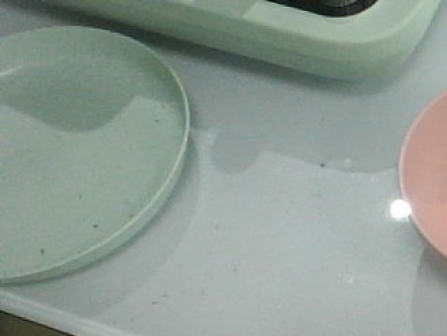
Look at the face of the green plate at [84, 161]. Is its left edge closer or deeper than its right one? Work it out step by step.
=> Normal (right, down, forward): x=-0.27, y=-0.60, z=-0.75
Result: deeper
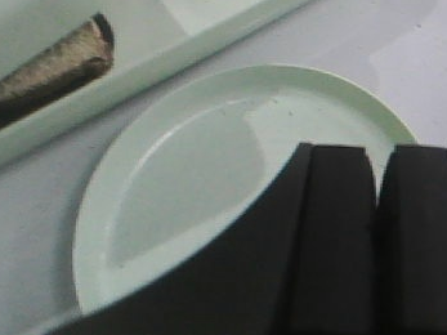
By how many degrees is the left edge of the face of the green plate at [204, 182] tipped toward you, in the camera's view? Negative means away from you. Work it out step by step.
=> Normal (right, down, forward): x=-0.01, y=-0.33, z=-0.94
Result: -2
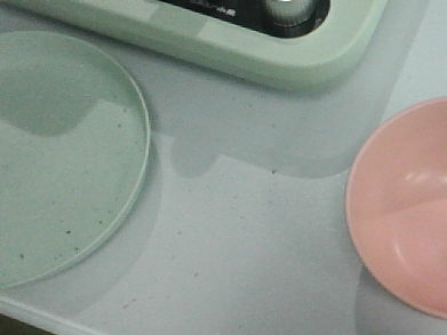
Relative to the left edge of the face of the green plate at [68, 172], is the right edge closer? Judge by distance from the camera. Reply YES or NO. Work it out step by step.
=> Normal (right, down, forward): x=-0.22, y=-0.47, z=-0.85
Result: YES
